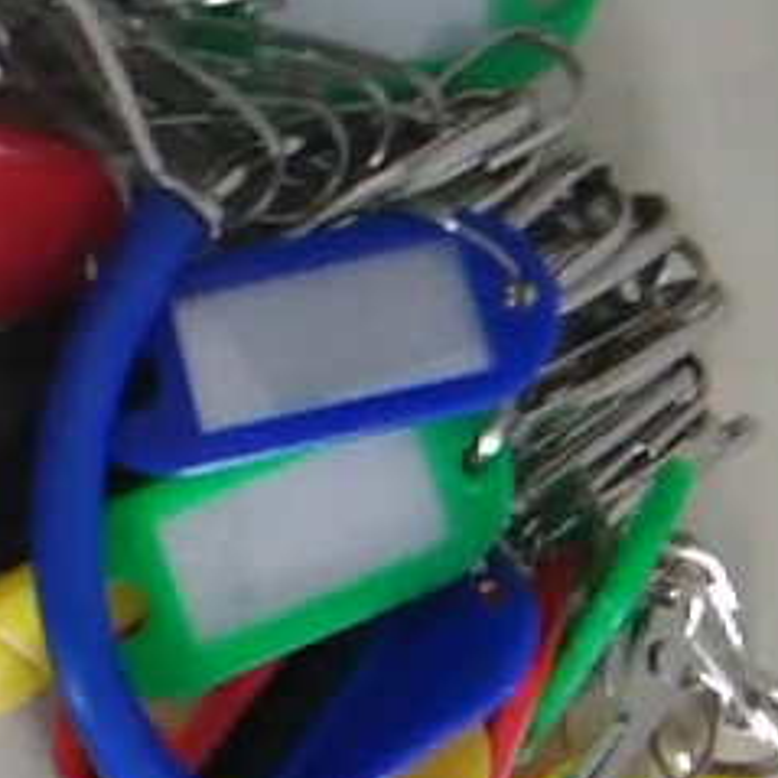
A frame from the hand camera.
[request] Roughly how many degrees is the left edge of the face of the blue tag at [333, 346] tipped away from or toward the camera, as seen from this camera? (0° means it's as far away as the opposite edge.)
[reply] 15 degrees toward.
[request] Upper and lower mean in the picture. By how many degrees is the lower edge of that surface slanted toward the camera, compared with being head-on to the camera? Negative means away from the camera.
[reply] 19
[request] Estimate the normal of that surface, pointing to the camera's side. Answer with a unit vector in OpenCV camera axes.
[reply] (0.27, -0.29, -0.92)
